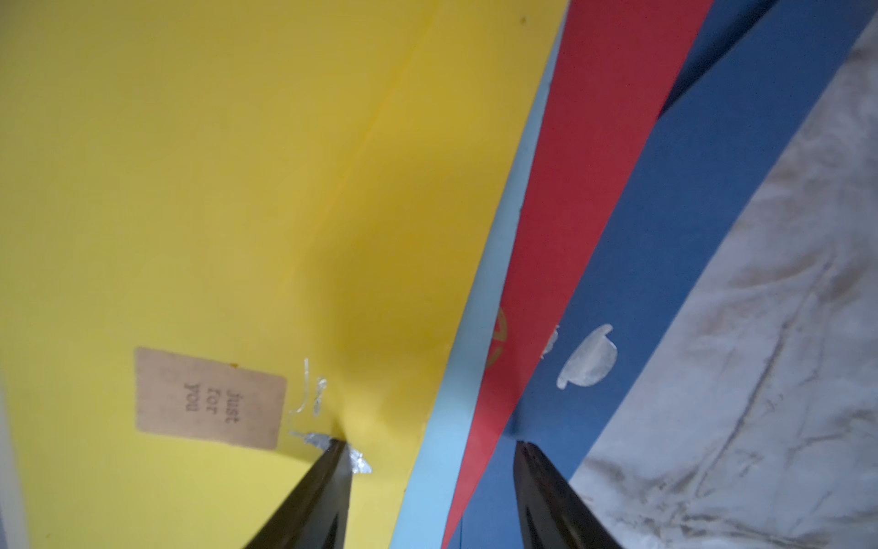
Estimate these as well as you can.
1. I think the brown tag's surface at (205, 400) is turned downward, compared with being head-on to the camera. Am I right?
yes
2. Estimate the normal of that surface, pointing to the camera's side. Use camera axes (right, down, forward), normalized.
x=0.03, y=0.25, z=-0.97
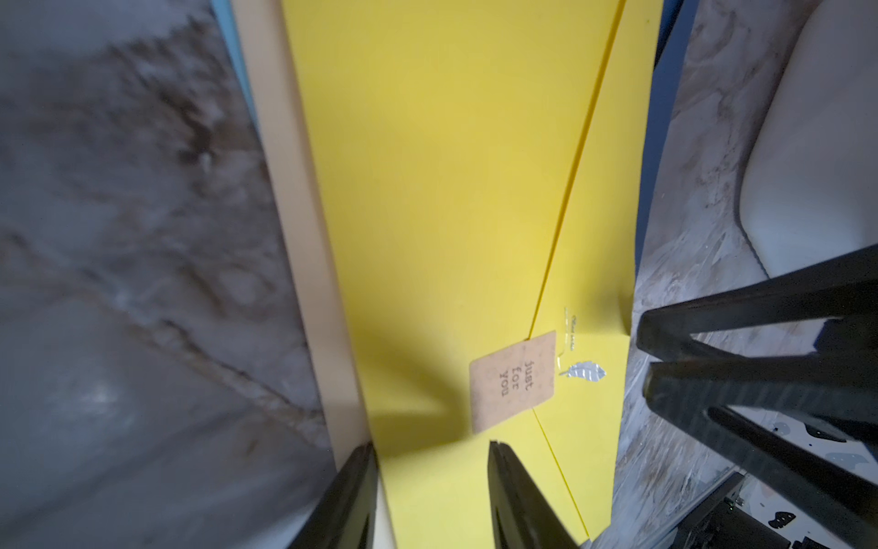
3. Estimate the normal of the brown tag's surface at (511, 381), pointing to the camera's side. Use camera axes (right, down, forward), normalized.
x=0.49, y=0.18, z=-0.85
